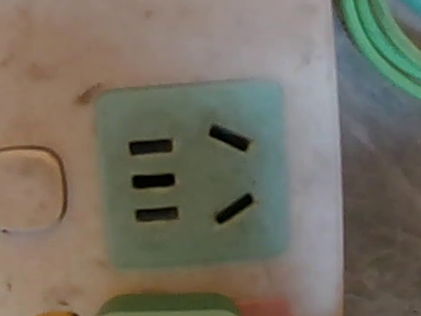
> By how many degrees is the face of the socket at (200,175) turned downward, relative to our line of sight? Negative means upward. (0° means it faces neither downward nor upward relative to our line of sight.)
10
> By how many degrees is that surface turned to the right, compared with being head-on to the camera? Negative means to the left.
7
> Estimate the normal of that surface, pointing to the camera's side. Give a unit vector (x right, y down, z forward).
(0.13, 0.15, -0.98)
